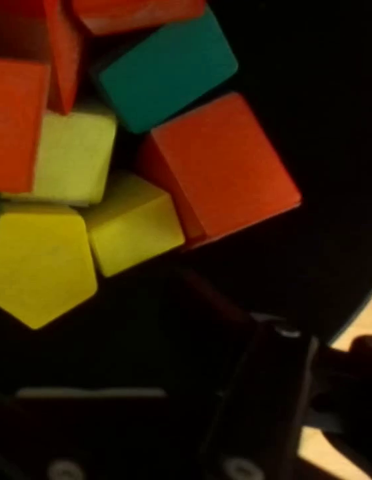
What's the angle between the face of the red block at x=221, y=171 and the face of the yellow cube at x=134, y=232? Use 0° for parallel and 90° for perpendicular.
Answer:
28°
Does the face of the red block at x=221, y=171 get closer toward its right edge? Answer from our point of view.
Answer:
Nope
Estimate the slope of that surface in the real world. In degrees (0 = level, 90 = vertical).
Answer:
24°
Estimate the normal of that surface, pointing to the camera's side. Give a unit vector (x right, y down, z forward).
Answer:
[0.24, 0.01, -0.97]
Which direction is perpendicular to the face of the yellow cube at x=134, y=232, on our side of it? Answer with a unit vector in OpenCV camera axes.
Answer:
[0.54, 0.34, -0.77]
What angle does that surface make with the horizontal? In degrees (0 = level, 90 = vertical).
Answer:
4°
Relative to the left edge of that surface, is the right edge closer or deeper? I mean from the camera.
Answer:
Deeper
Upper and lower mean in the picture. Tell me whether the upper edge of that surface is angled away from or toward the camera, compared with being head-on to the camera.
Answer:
Toward the camera
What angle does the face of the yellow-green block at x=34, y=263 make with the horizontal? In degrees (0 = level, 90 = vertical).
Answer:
4°
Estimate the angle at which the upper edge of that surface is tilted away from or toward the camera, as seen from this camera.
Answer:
Toward the camera by 22°
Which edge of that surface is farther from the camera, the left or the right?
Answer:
The right edge
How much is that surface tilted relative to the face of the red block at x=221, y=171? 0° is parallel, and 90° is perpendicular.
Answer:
27°
